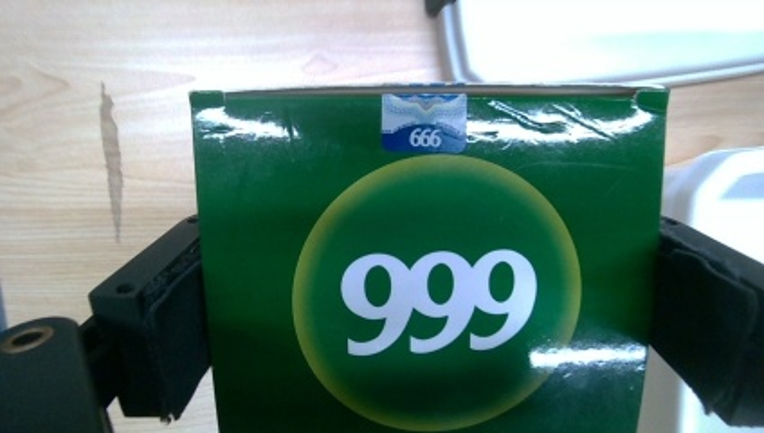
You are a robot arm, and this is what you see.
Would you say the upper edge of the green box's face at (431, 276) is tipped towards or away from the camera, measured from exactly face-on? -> Towards
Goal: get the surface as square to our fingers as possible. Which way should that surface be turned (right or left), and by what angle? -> Turn it left by 3 degrees
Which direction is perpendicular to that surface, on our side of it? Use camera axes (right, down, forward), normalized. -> (0.05, 0.15, -0.99)
